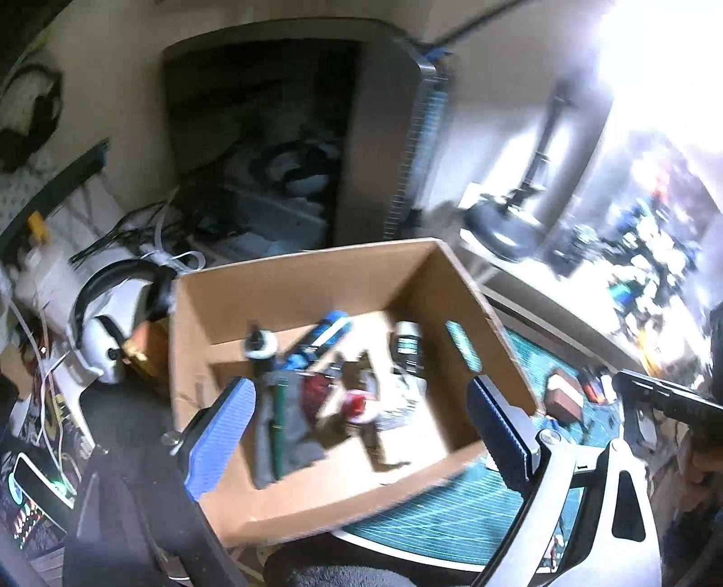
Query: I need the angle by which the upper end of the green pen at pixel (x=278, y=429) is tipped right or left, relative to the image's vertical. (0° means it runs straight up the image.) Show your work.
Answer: Ends: upper (x=280, y=379); lower (x=277, y=480)
Result: right by 1 degree
